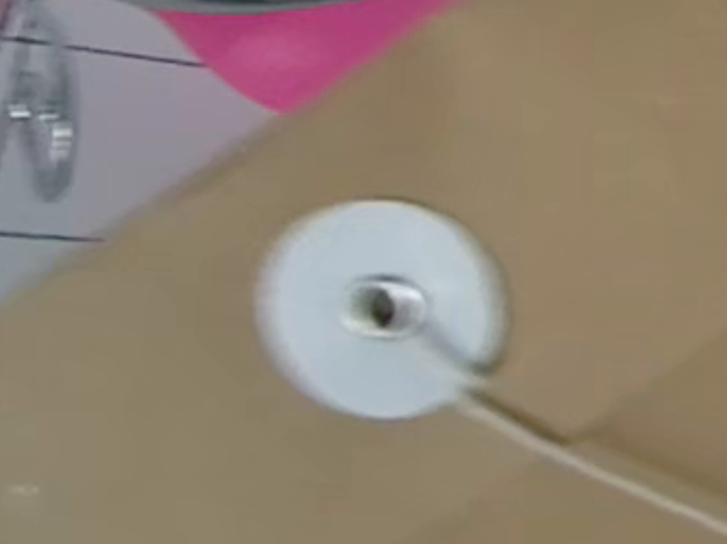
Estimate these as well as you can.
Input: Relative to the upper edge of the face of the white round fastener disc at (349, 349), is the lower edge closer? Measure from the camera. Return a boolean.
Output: false
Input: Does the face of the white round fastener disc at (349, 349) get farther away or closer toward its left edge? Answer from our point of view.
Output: farther away
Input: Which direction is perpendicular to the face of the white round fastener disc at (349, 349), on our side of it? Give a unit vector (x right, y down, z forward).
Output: x=-0.49, y=0.46, z=-0.74
